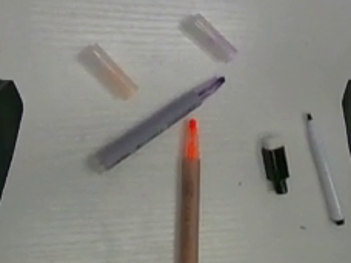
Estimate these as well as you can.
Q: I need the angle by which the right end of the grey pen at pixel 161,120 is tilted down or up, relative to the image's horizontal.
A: 34 deg up
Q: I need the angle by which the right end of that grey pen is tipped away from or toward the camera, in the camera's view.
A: 20 deg away from the camera
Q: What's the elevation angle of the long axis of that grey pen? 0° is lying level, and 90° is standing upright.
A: 1 deg
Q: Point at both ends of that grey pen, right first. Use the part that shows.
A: 224,78 and 97,164
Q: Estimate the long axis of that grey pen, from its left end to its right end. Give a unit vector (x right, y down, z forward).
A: (0.77, -0.54, 0.34)
